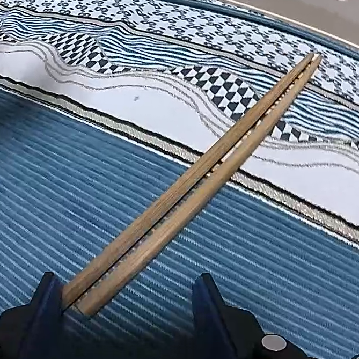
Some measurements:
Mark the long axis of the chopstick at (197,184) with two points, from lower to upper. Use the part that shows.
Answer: (68,310) and (318,54)
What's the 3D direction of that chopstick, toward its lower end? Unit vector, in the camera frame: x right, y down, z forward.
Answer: [-0.64, 0.61, -0.47]
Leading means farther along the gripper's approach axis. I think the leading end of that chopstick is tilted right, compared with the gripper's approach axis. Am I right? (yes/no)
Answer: yes
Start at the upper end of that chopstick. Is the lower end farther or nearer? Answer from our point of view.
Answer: nearer
